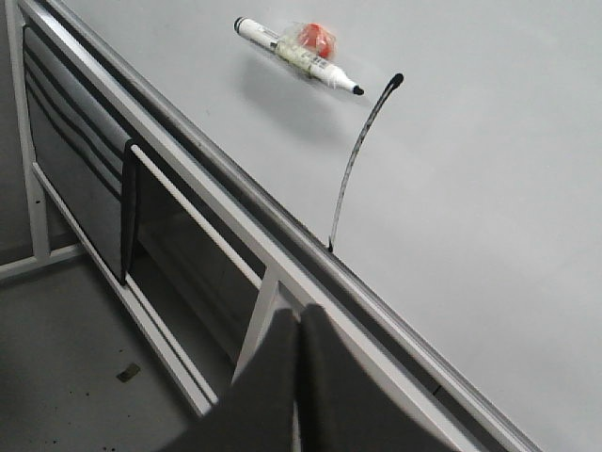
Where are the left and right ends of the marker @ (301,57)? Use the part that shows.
(236,19) and (363,93)
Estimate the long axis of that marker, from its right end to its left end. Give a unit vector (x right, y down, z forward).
[-0.66, -0.56, 0.50]
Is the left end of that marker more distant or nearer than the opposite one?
more distant
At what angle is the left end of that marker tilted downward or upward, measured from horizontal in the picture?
30° up
